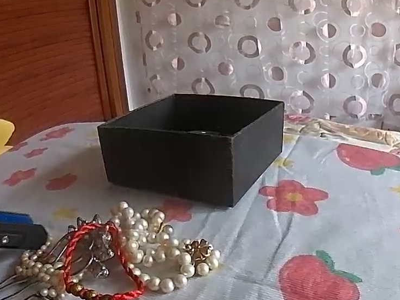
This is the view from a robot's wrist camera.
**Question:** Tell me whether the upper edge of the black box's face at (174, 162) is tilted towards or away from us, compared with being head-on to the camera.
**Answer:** towards

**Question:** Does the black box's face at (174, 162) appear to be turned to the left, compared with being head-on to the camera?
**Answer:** yes

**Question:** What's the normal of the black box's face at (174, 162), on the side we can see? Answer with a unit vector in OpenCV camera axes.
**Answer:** (-0.48, 0.36, -0.80)

